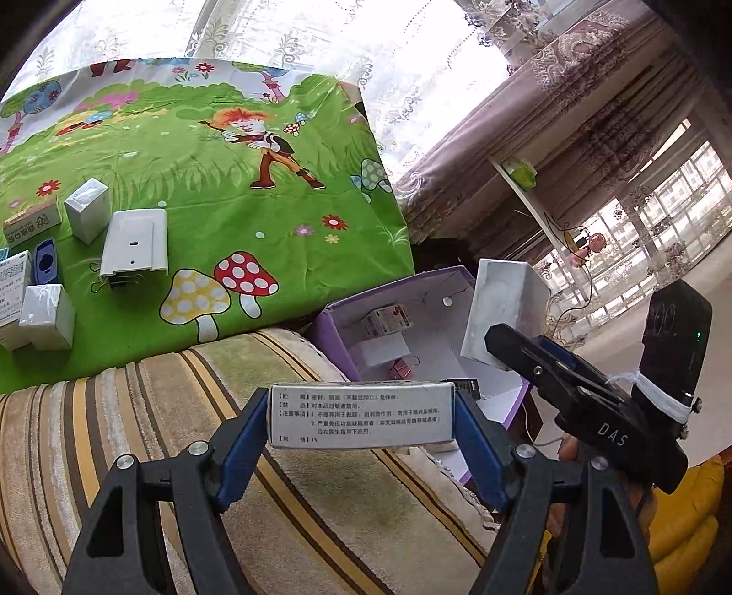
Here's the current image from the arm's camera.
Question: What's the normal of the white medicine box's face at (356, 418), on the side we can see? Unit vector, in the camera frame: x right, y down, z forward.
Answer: x=0.16, y=-0.35, z=-0.92

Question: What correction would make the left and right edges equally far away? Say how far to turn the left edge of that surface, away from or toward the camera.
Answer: turn it 7 degrees away from the camera

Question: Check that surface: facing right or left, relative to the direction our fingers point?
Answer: right

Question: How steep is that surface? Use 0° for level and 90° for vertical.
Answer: 26 degrees

